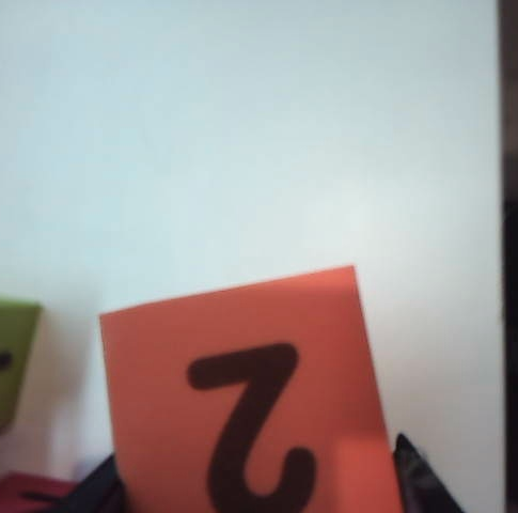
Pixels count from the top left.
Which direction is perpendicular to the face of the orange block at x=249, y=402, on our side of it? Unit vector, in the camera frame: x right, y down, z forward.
x=-0.14, y=-0.20, z=-0.97

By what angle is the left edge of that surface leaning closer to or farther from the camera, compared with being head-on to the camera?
farther by 9 degrees

